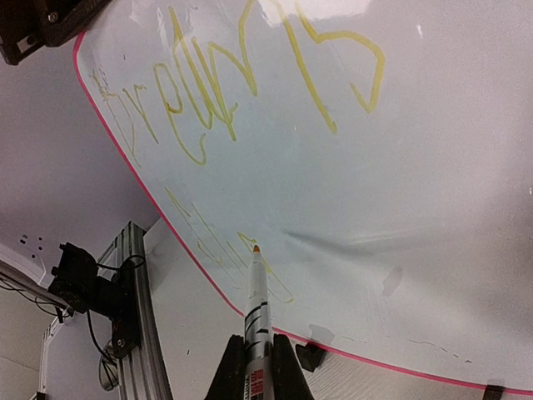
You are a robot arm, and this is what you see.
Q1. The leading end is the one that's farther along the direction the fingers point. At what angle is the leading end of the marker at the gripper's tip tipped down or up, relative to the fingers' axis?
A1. 1 degree down

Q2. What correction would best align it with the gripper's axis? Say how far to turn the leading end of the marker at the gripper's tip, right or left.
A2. 0 degrees

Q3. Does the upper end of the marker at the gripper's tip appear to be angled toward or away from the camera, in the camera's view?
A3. away

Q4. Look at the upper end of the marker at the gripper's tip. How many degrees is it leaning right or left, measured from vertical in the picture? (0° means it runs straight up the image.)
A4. 0 degrees

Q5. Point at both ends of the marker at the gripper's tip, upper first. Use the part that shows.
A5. (258,245) and (257,399)

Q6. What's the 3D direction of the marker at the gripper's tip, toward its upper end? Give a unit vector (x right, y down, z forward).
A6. [-0.02, -0.42, 0.91]

